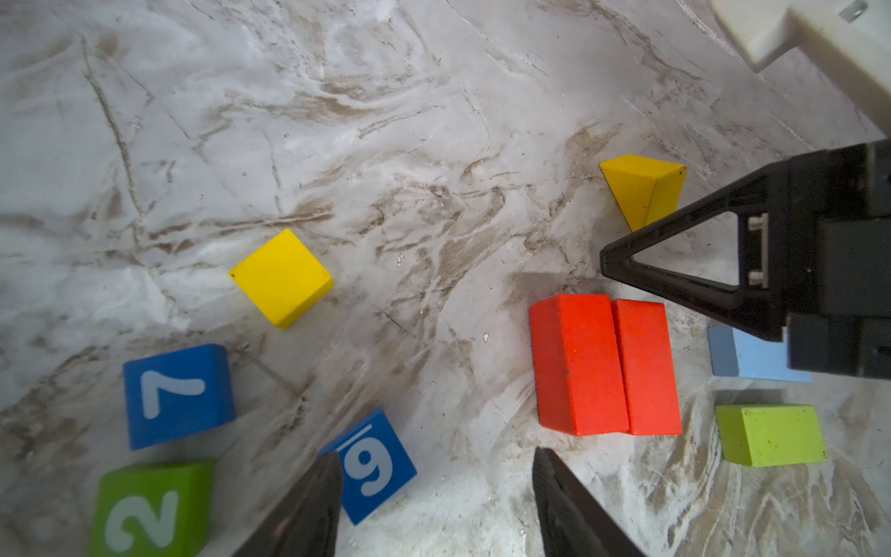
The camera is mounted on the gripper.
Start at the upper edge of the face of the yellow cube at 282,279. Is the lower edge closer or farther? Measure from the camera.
Closer
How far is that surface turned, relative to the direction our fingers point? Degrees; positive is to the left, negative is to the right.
-17
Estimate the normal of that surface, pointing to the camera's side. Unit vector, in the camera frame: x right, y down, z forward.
[0.25, -0.27, -0.93]
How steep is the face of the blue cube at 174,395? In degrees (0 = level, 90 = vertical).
0°
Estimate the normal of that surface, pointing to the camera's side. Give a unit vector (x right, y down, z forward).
[0.25, -0.27, -0.93]
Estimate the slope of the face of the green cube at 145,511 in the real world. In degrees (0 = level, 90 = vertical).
1°
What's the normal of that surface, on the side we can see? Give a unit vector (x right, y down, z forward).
[0.24, -0.29, -0.93]
